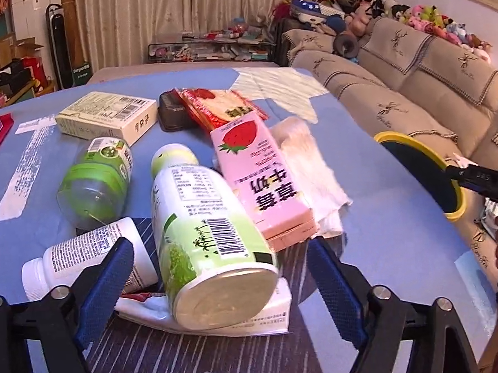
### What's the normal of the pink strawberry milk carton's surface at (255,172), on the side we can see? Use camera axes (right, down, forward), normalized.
x=-0.33, y=-0.53, z=-0.78

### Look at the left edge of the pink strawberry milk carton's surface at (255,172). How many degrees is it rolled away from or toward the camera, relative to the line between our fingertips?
away by 26 deg

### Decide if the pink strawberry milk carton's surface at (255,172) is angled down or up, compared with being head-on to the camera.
up

